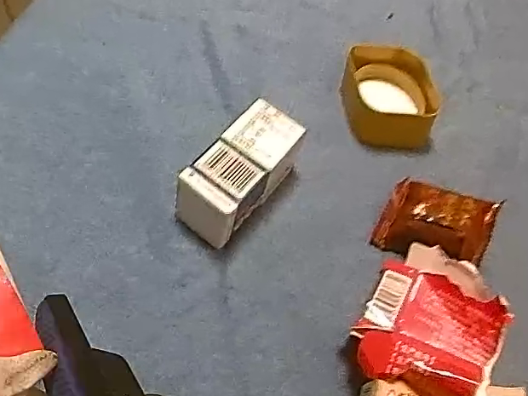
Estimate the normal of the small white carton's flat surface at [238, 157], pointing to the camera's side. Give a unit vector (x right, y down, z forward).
[0.15, -0.57, -0.81]
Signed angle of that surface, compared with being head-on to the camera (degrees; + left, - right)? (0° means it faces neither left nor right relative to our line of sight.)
-8
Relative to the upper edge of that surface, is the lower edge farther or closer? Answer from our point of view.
Closer.
